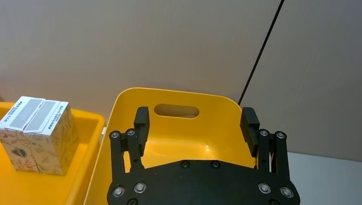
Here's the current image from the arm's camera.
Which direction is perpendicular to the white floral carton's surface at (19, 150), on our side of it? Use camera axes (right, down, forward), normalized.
(-0.04, 0.68, -0.74)
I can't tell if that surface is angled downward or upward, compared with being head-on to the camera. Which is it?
Down
